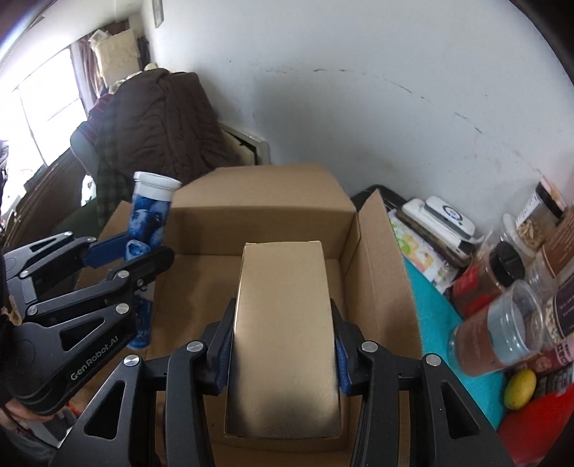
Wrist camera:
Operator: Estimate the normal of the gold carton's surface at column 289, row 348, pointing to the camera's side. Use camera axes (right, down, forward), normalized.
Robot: (-0.04, -0.60, -0.80)
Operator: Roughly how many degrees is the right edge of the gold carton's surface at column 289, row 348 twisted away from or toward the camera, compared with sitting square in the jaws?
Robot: 3 degrees toward the camera
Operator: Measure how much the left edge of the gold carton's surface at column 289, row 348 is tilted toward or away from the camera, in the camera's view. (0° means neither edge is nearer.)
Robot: 2 degrees away from the camera
